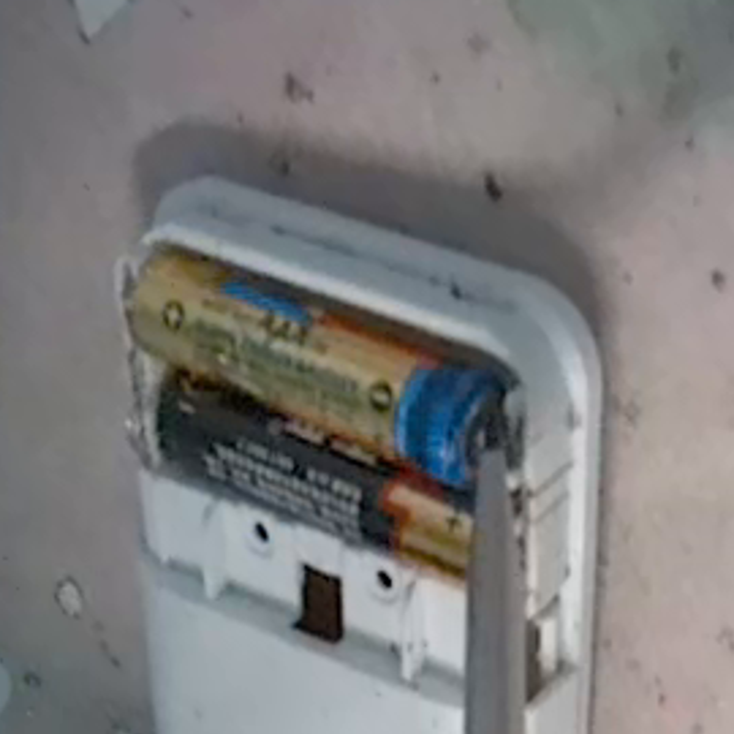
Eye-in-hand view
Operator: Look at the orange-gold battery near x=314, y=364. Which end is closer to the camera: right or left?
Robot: right
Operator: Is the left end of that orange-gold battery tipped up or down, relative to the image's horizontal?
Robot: up
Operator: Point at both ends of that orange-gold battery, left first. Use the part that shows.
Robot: x=130, y=285 and x=491, y=440
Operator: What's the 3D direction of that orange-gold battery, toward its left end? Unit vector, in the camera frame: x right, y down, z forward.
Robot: (-0.84, -0.31, 0.44)
